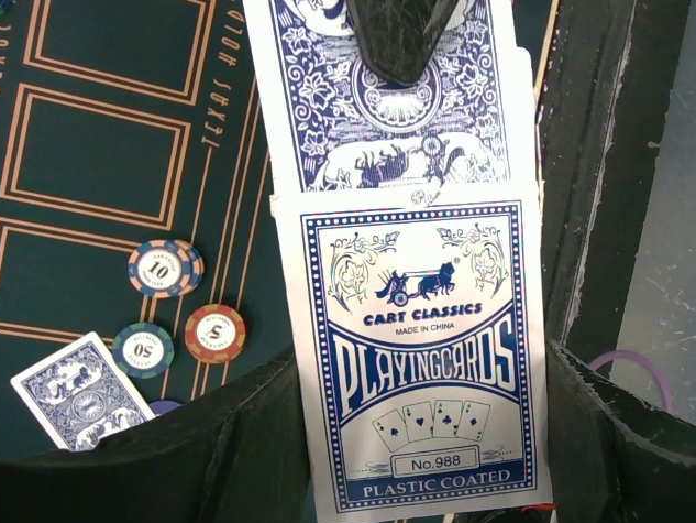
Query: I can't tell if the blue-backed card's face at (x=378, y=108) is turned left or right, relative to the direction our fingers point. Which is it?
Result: Right
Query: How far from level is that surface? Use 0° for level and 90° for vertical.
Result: 3 degrees
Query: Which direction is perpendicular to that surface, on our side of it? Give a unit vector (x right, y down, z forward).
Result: x=-0.01, y=0.07, z=-1.00
